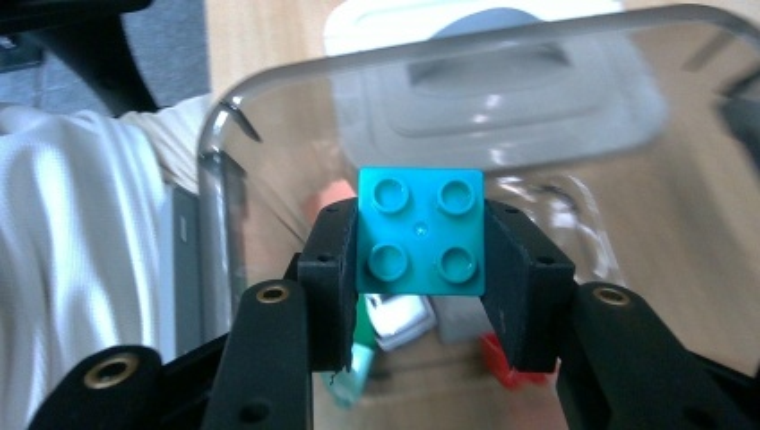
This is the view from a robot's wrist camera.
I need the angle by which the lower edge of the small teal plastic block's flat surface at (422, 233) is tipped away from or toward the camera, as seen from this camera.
Toward the camera by 3 degrees
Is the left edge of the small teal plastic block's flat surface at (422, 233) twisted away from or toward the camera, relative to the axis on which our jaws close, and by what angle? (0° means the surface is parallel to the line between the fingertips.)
Away from the camera by 1 degree
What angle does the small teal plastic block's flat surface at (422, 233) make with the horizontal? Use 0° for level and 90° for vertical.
10 degrees
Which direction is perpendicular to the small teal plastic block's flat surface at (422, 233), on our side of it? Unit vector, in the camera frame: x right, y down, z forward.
x=-0.01, y=-0.11, z=-0.99
